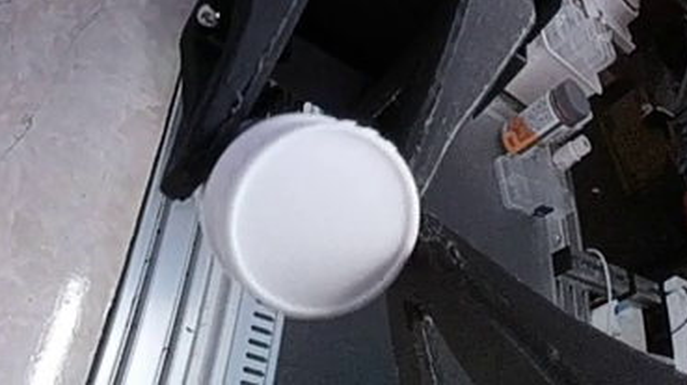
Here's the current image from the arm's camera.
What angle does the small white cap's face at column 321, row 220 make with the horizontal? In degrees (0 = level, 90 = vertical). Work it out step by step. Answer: Normal (right, down, forward): (0.33, 0.07, -0.94)
Up: (0.65, -0.39, -0.66)
Result: 36°
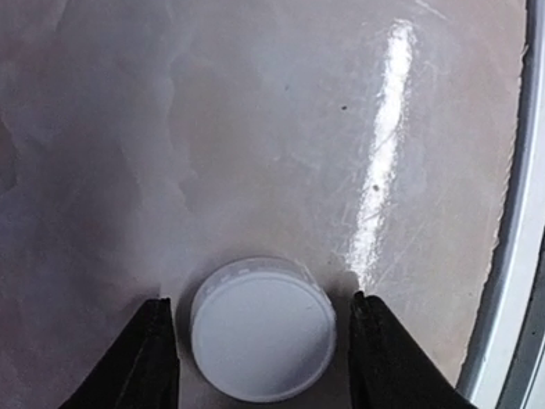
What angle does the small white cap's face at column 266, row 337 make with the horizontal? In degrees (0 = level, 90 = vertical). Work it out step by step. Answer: Normal (right, down, forward): (0.10, 0.13, -0.99)
Up: (0.07, 0.11, -0.99)
Result: 2°
